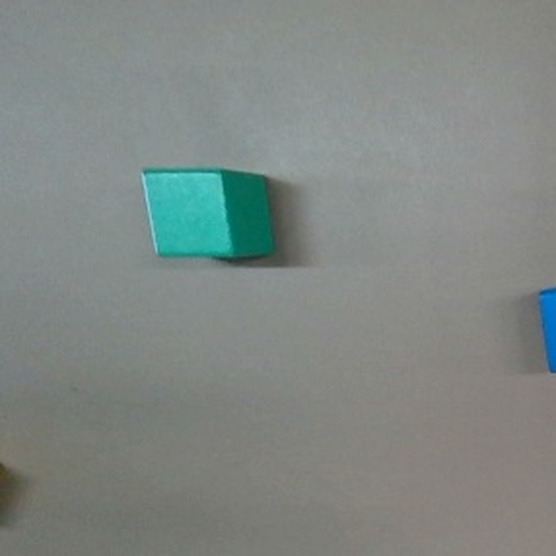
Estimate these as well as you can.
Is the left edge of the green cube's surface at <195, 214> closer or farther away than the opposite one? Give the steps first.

Normal (right, down, forward): x=-0.45, y=0.06, z=-0.89
Result: Farther away.

